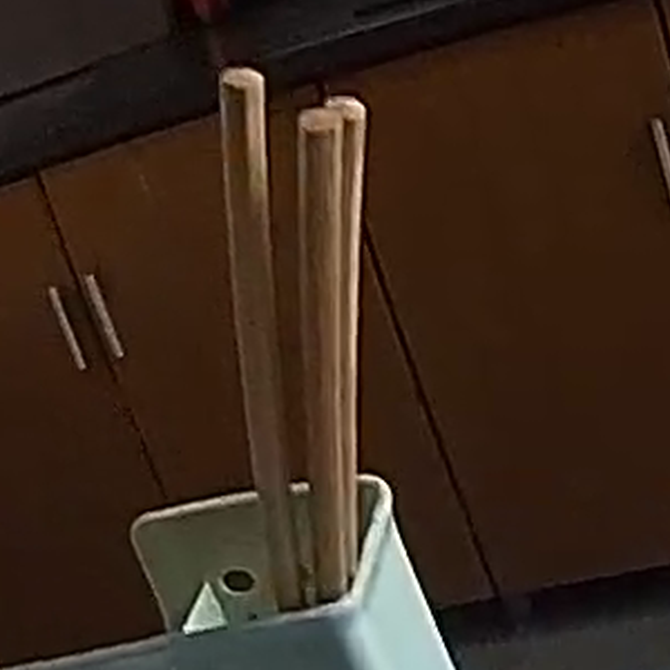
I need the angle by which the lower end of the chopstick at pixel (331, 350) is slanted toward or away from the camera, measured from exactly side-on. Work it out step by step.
Ends: lower (340, 603); upper (334, 96)
Axis, upper to lower (right, down, forward): [0.01, 0.81, 0.58]
Result: Away by 37 degrees.

